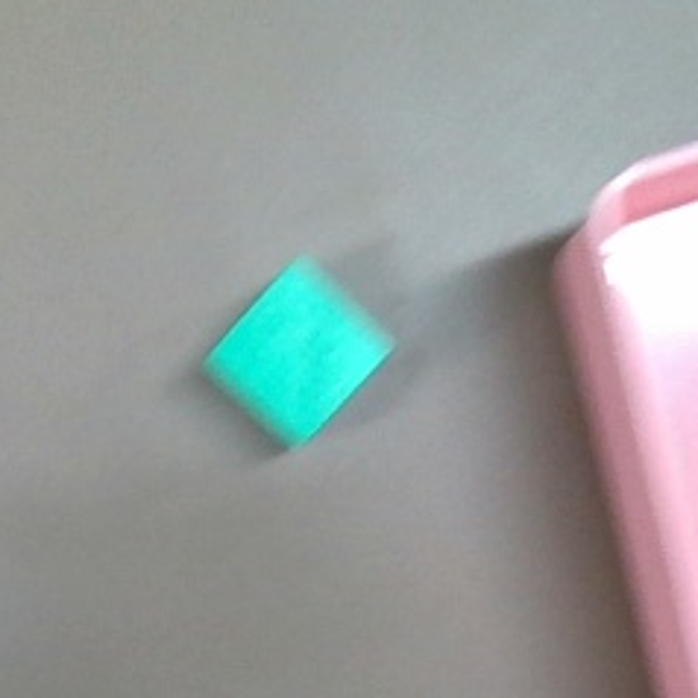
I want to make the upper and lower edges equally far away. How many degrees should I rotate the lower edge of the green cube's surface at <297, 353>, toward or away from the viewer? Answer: Turn it away from the viewer by 4 deg
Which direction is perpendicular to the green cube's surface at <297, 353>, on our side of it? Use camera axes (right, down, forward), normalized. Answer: (0.02, -0.07, -1.00)
